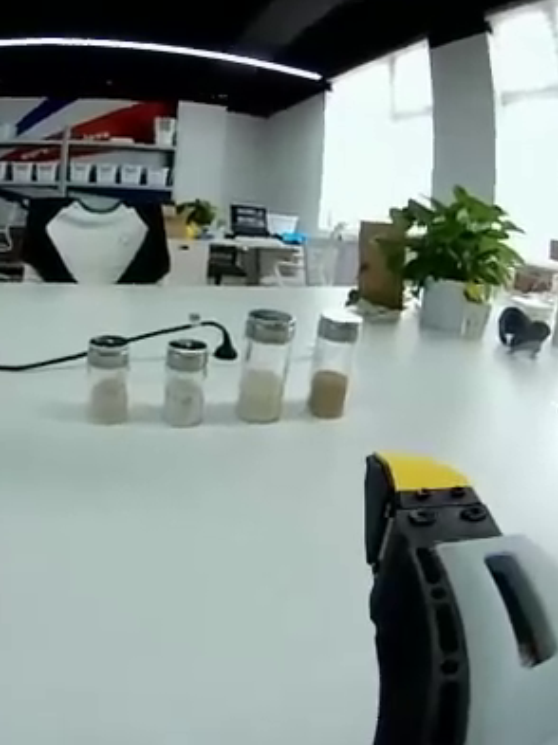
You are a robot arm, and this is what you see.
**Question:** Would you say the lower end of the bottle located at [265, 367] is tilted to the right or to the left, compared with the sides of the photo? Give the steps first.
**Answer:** Ends: lower [255, 423]; upper [273, 311]
Result: left

